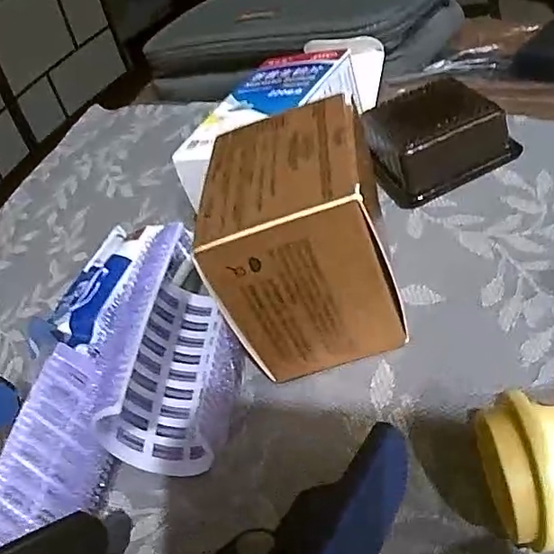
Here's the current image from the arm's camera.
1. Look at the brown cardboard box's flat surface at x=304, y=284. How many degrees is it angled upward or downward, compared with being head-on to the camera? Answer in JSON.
{"direction": "down", "degrees": 44}
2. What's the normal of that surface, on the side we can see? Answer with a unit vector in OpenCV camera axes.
[0.00, 0.68, -0.73]
